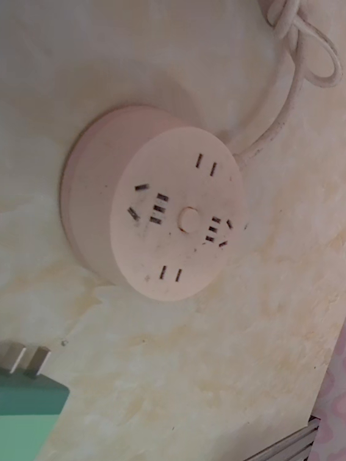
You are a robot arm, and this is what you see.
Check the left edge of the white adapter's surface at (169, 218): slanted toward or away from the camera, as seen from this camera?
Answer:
Toward.
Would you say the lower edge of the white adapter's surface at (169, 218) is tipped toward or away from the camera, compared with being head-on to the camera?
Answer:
Away.
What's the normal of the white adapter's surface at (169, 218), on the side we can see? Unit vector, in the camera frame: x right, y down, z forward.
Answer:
(0.71, 0.30, -0.63)
